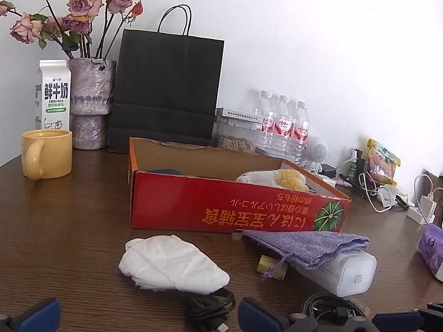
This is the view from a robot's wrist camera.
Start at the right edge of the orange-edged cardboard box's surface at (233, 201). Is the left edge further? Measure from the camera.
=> nope
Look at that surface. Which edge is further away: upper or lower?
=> lower
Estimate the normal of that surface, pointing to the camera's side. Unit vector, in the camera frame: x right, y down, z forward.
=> [0.31, 0.32, -0.90]
